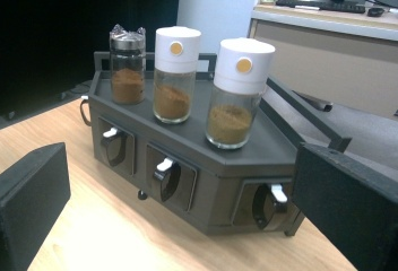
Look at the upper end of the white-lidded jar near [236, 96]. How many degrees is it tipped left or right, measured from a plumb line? right by 1°
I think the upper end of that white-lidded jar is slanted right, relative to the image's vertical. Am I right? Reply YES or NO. YES
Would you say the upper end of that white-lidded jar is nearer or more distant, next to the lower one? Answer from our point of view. nearer
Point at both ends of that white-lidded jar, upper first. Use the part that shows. [249, 38] and [224, 148]
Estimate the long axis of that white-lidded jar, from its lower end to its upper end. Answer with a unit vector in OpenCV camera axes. [0.13, -0.83, -0.54]
